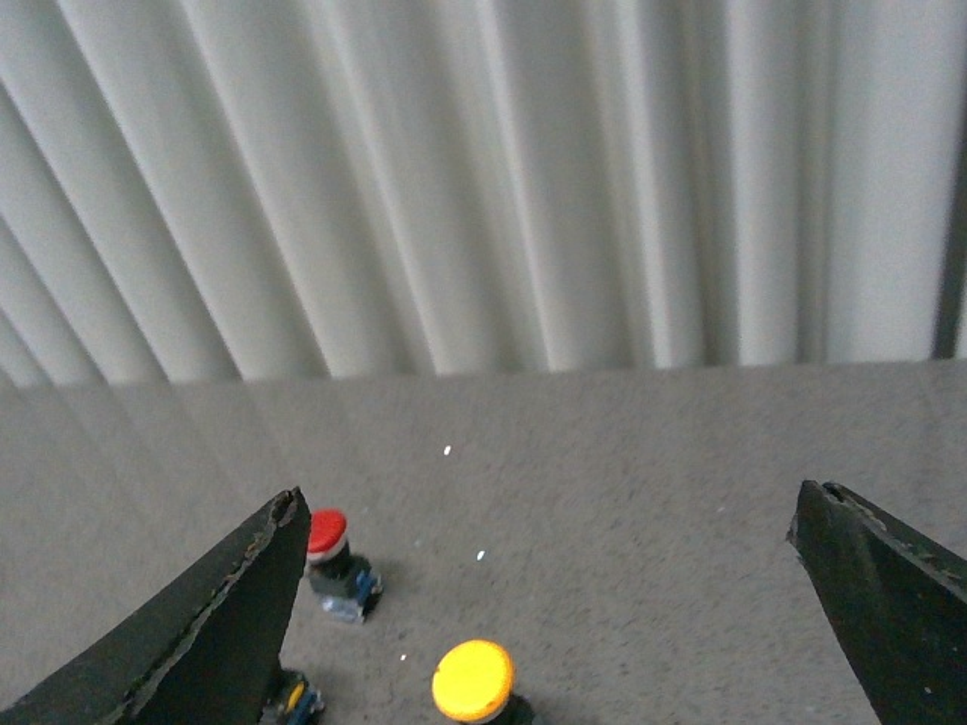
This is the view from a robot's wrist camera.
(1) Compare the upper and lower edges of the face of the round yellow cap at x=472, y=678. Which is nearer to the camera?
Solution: lower
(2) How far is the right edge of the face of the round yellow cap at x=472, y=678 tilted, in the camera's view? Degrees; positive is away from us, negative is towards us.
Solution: -15
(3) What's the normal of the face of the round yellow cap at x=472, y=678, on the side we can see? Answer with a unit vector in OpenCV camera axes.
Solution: x=-0.21, y=-0.84, z=-0.49
